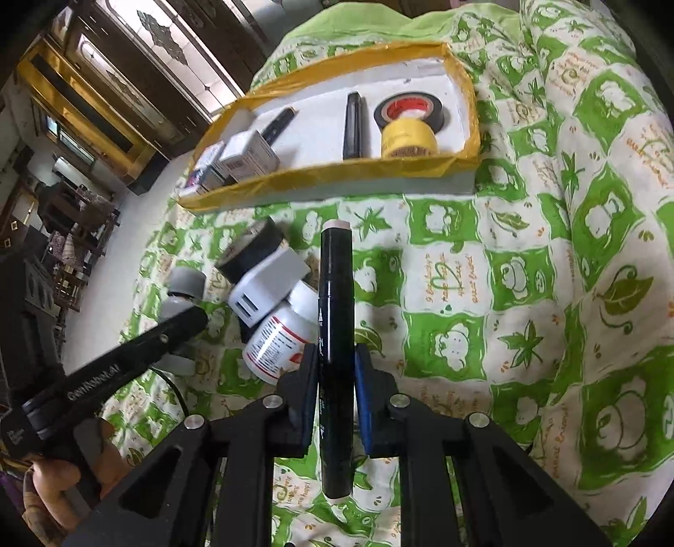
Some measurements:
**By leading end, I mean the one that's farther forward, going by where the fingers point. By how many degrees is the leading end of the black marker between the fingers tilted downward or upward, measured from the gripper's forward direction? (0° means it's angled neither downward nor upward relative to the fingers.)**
Upward by 61 deg.

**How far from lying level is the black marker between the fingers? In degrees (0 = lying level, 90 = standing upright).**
7 deg.

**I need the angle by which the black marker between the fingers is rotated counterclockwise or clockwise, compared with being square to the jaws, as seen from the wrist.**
0 deg.

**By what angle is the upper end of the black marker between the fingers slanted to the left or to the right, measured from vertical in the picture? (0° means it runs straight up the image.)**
0 deg.

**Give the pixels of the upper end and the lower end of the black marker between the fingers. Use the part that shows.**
(x=336, y=220) and (x=337, y=499)

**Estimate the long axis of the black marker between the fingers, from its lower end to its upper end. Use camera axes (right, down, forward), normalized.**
x=0.00, y=-0.96, z=0.28

